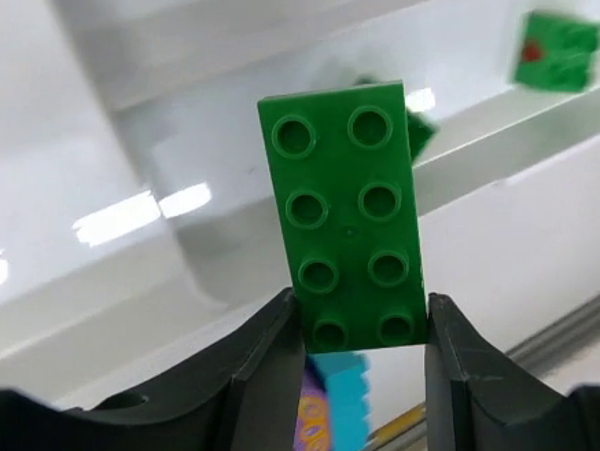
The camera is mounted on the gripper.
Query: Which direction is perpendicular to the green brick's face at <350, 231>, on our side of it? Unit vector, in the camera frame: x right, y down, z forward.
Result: (-0.11, 0.29, -0.95)
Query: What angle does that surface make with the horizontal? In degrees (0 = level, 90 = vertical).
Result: 30 deg.
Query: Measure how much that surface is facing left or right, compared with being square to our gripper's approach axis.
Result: Right by 2 deg.
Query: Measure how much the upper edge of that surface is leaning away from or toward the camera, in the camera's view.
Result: Toward by 17 deg.
